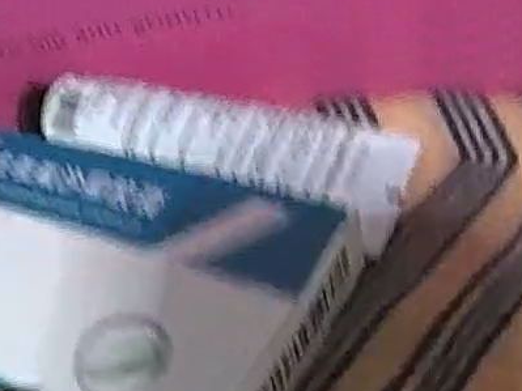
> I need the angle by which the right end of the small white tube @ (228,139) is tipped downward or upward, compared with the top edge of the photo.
down by 11°
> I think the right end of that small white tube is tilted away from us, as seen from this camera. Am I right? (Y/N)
N
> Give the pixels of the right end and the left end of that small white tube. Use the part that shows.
(414,182) and (37,106)
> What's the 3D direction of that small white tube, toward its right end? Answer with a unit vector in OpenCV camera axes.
[0.95, 0.20, -0.24]
